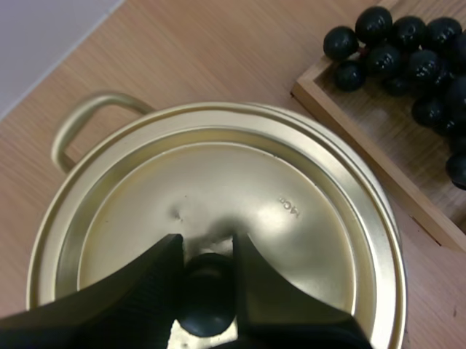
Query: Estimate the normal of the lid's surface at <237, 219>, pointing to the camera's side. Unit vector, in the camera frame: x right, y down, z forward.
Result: x=-0.06, y=-0.07, z=-1.00
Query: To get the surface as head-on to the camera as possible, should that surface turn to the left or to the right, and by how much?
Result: turn it right by 3 deg
